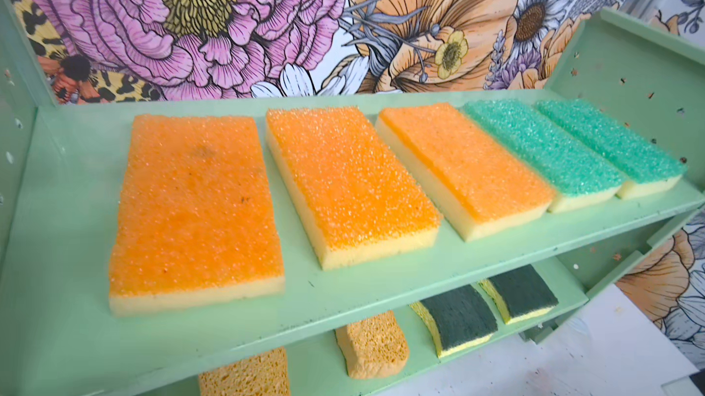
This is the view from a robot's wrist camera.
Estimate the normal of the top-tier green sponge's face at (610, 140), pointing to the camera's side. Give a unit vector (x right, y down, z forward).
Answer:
x=0.16, y=-0.76, z=-0.63
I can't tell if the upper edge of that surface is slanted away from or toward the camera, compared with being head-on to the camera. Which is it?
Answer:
away
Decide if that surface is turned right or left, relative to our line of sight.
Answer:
right
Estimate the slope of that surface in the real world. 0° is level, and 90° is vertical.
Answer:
1°
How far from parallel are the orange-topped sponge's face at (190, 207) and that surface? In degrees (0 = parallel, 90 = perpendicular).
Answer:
2°
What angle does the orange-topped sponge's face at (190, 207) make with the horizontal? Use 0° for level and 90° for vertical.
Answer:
1°
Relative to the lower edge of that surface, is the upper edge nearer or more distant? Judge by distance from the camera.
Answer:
more distant
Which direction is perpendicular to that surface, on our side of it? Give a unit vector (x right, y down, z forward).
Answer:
x=0.20, y=-0.74, z=-0.64
